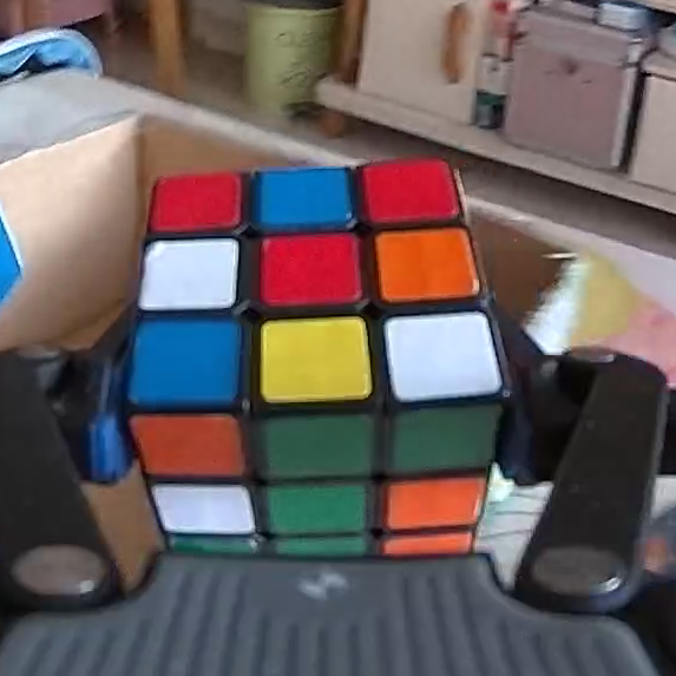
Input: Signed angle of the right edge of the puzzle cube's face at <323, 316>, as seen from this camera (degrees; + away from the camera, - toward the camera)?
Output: -4
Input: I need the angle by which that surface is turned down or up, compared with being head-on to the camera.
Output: 37° up
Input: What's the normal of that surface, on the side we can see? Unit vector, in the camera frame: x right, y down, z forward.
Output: (-0.04, -0.58, -0.81)
